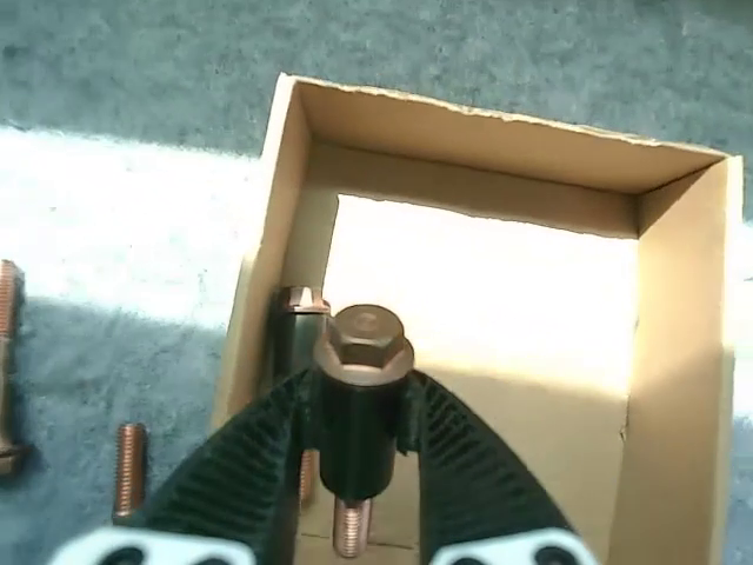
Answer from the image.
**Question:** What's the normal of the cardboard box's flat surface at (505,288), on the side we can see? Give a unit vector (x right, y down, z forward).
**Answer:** [0.06, -0.12, -0.99]

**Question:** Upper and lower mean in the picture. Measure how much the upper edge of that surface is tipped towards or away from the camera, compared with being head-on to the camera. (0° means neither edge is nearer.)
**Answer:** 6° away from the camera

